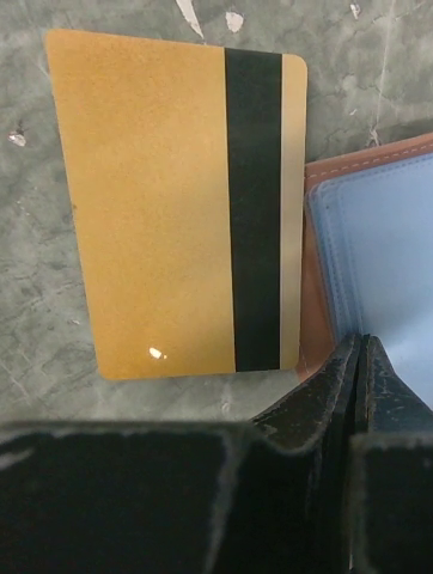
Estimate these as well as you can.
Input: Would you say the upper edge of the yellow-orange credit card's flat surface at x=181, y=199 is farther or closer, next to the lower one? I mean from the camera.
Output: closer
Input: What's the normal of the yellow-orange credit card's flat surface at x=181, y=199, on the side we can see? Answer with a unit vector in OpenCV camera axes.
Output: x=-0.07, y=0.38, z=-0.92
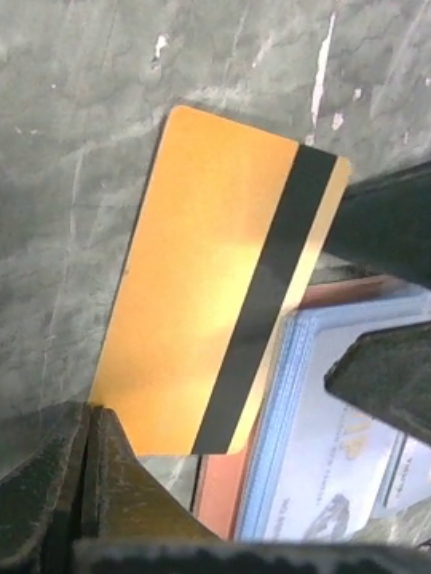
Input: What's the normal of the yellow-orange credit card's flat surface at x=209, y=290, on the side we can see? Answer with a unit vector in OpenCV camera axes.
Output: x=0.55, y=0.29, z=-0.78
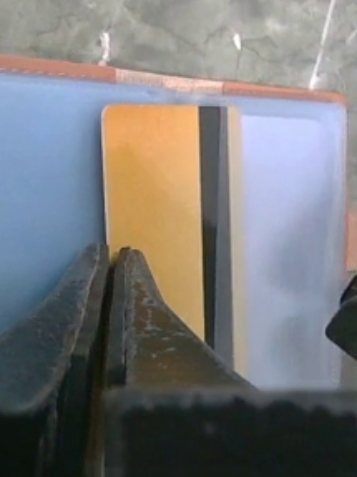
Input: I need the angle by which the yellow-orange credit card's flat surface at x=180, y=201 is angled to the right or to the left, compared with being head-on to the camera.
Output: right by 45 deg
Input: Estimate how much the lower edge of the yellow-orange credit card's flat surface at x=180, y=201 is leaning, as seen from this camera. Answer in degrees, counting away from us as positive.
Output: 4
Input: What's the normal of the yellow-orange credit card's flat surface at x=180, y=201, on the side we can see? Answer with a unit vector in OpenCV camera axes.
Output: x=0.71, y=0.09, z=-0.70
